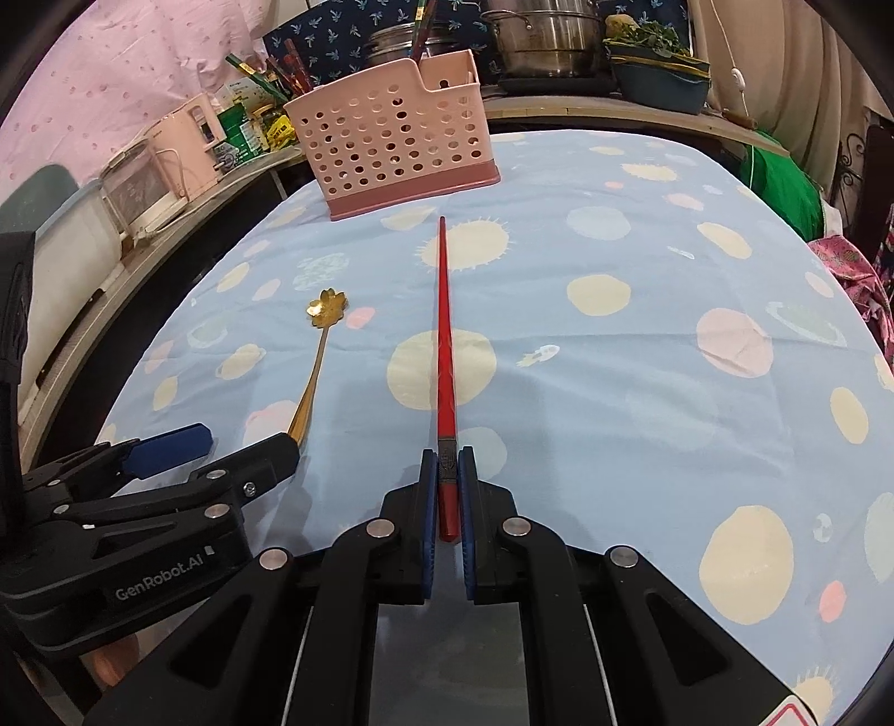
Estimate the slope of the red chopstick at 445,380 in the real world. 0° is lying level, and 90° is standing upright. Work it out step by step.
Ends: upper 441,216; lower 450,543
Axis, lower to upper (right, down, forward): (-0.02, -0.73, 0.69)
Up: (-0.23, -0.64, -0.73)
Result: 2 degrees.

